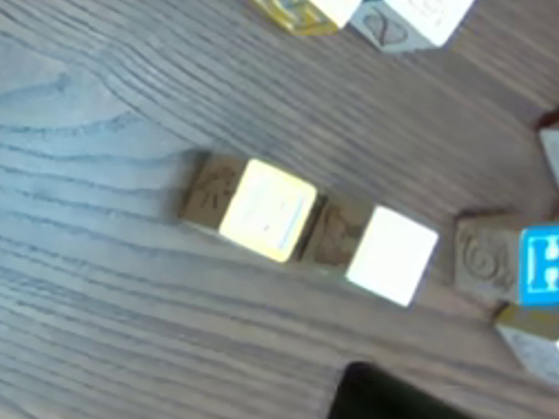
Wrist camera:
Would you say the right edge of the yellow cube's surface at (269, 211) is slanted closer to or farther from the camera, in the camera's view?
farther

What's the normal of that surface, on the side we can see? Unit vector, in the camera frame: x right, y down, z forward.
(0.55, 0.13, -0.83)

